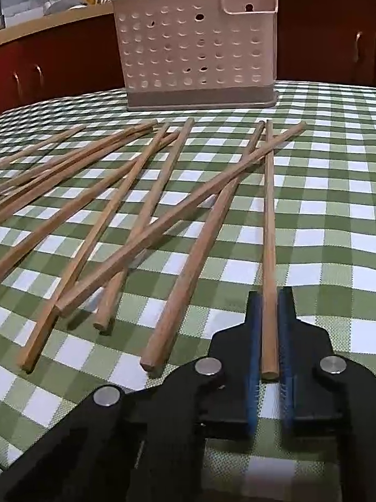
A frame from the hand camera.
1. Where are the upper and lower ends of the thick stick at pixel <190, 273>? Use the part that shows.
<236, 174> and <148, 372>
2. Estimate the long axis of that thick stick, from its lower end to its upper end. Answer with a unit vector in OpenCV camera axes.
(0.33, -0.65, 0.68)
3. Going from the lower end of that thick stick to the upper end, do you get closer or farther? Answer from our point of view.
farther
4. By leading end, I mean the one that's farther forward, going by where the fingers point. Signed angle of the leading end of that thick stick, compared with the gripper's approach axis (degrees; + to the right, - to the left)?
9
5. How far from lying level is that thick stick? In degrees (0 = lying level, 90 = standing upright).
1 degree
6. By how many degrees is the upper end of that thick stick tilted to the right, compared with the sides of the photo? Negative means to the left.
24
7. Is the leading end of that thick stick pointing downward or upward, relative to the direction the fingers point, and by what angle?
upward by 21 degrees
